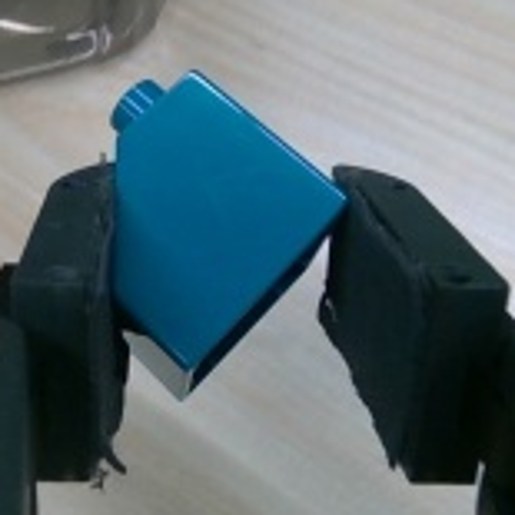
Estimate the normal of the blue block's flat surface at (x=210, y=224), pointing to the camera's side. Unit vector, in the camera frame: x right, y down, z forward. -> (0.02, -0.22, -0.97)
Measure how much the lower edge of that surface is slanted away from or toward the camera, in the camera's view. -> toward the camera by 15 degrees
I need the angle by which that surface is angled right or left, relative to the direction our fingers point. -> left by 8 degrees
